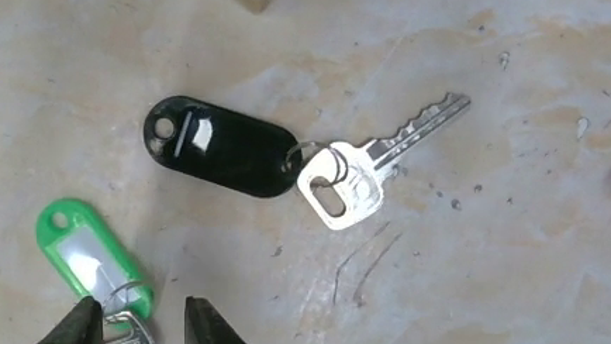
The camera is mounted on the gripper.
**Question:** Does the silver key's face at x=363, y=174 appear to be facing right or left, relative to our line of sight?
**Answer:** right

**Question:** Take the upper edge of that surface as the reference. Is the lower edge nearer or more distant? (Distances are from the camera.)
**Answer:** more distant

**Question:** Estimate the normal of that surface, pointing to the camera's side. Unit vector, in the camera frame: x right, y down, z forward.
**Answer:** (0.16, 0.14, -0.98)

